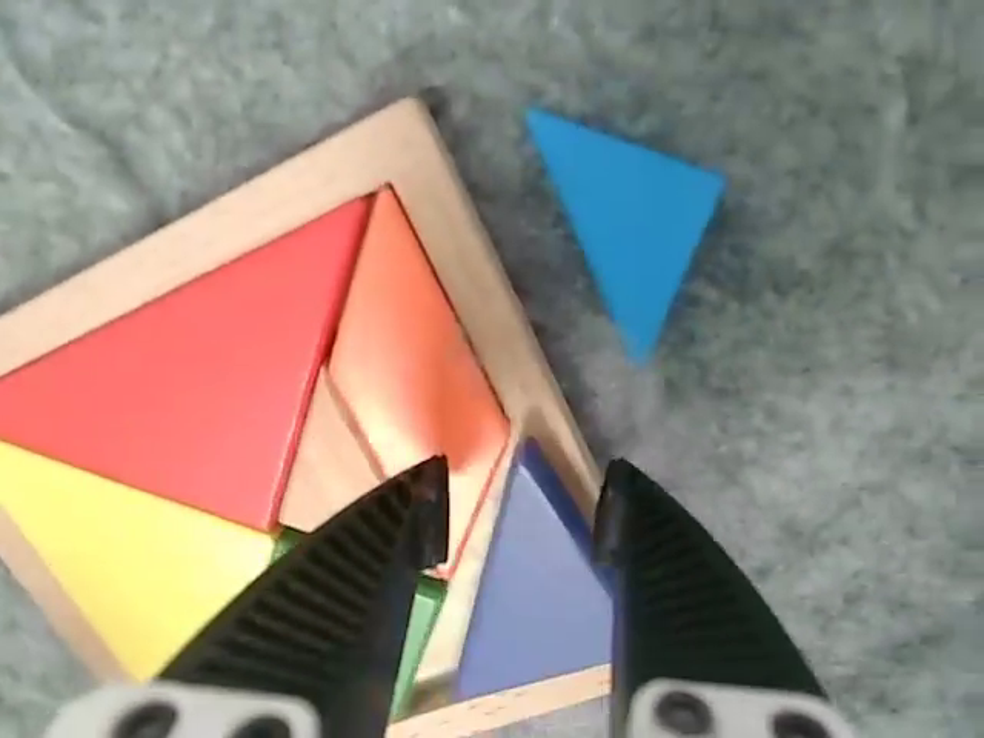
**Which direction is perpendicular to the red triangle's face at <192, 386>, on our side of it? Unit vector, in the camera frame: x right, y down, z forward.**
(-0.12, 0.30, -0.95)

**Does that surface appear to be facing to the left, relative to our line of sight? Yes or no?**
Yes

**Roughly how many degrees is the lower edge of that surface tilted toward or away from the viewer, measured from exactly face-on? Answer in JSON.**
{"direction": "away", "degrees": 22}

